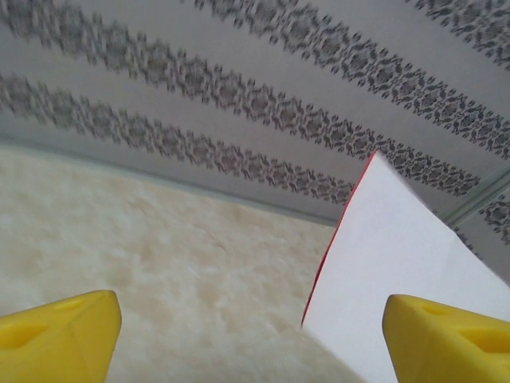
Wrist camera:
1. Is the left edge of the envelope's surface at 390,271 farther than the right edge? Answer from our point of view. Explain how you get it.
Normal (right, down, forward): x=0.43, y=-0.27, z=-0.86
Result: No
